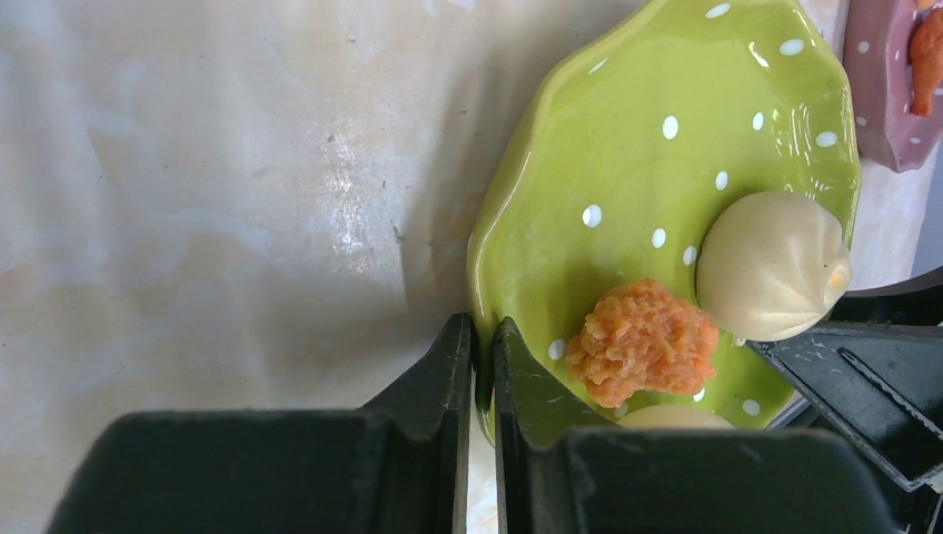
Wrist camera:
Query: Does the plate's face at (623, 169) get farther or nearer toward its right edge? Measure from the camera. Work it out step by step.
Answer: Normal (right, down, forward): (0.51, 0.23, -0.83)
Result: farther
